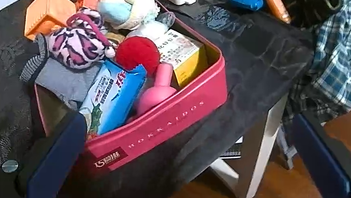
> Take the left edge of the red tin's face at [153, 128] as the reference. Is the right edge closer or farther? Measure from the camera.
Farther
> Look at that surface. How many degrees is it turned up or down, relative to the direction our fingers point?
Down by 23 degrees
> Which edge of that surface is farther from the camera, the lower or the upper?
The lower edge
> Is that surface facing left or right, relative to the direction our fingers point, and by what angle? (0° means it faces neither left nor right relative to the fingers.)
Right by 35 degrees
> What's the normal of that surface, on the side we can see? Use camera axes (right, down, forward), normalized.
x=0.52, y=0.65, z=-0.55
